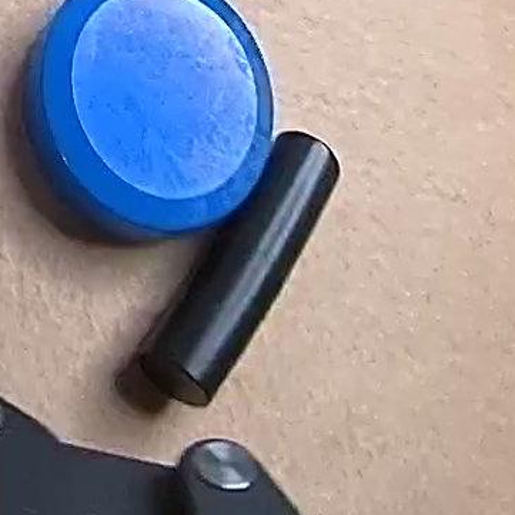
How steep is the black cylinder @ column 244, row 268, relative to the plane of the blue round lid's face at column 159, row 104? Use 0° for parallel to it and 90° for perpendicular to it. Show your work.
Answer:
Ends: lower column 162, row 392; upper column 315, row 139
Axis, upper to lower (right, down, forward): x=-0.48, y=0.78, z=-0.40
Other normal: x=0.54, y=-0.13, z=-0.83
Result: 2°
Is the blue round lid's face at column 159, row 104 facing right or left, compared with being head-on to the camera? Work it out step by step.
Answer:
Normal (right, down, forward): x=0.54, y=-0.13, z=-0.83
Result: Right
